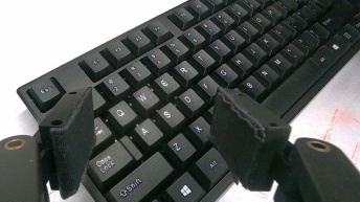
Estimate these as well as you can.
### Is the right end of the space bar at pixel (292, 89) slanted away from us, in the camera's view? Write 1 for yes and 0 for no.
1

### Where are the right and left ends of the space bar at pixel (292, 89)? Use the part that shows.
(317, 65) and (271, 110)

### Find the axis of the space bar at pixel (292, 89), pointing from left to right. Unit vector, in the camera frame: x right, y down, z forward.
(0.67, -0.51, 0.54)

